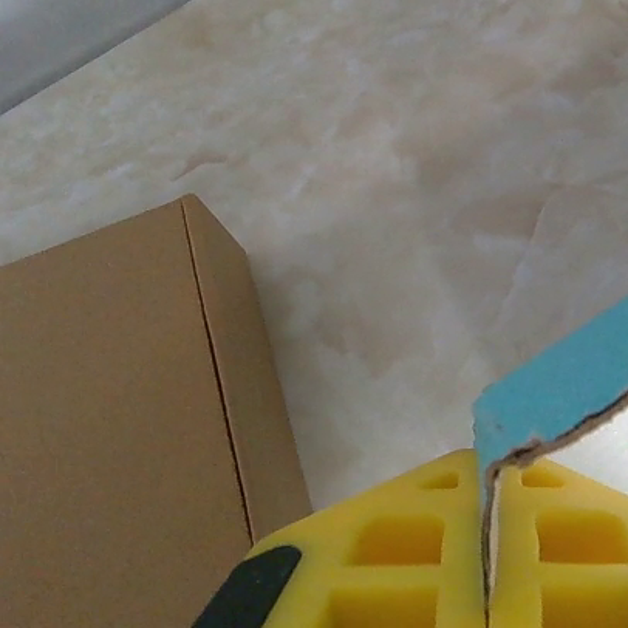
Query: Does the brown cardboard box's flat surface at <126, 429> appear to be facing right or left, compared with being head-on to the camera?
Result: left
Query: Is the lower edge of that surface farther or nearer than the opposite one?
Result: nearer
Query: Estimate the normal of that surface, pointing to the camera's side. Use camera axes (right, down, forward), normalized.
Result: (-0.32, -0.37, -0.87)
